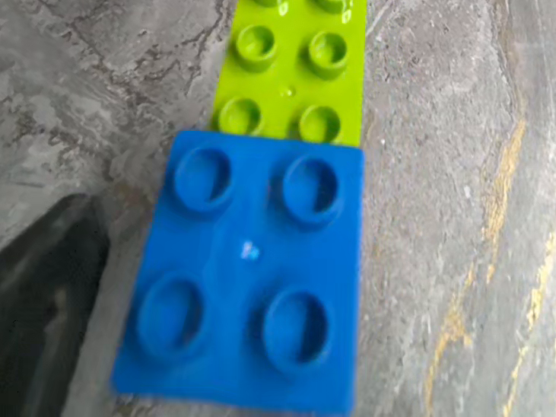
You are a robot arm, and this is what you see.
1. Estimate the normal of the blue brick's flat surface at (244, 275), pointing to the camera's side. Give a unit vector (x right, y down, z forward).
(-0.04, -0.20, -0.98)
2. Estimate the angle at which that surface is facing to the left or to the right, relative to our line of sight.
5 degrees left
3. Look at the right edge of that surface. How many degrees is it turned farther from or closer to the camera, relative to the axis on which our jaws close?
4 degrees farther
